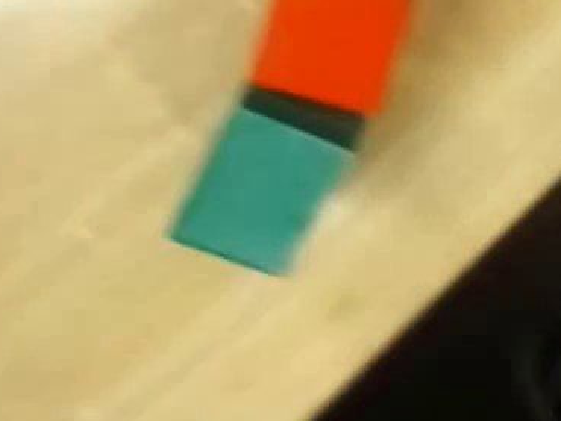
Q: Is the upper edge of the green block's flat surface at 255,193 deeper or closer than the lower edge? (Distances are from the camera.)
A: closer
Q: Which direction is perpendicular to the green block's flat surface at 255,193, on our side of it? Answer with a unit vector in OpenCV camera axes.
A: x=-0.23, y=0.53, z=-0.82
